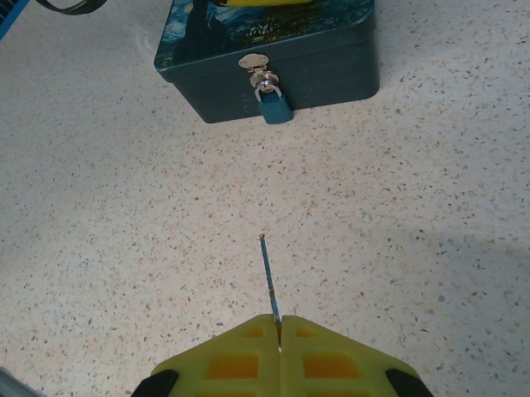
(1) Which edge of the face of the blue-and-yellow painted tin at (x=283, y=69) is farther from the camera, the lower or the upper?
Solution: lower
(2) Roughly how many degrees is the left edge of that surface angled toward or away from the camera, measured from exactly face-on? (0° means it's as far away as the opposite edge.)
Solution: away by 4 deg
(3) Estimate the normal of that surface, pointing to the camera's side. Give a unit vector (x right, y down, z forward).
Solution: [-0.08, 0.92, -0.39]
